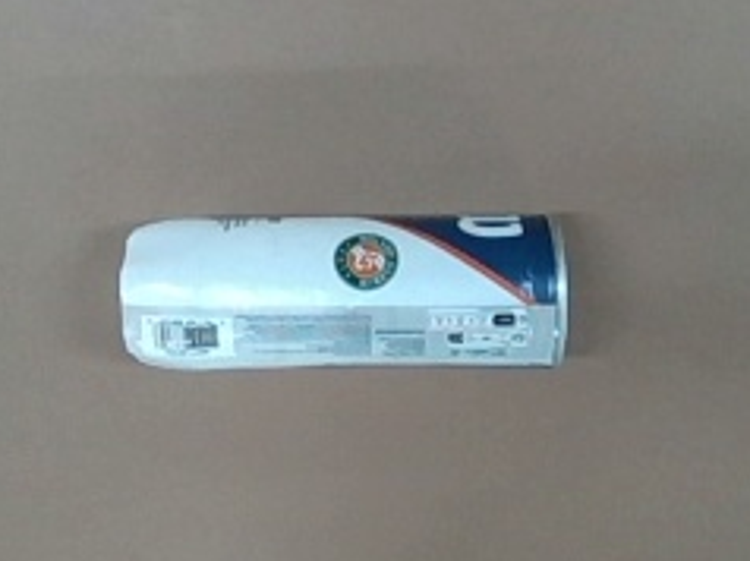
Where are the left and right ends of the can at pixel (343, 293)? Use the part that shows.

(121, 299) and (566, 288)

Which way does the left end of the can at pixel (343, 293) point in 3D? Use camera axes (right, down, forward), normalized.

x=-0.99, y=0.03, z=-0.11

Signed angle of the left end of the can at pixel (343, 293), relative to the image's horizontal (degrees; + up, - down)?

-2

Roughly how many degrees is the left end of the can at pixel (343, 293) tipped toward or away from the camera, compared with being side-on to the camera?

toward by 5°

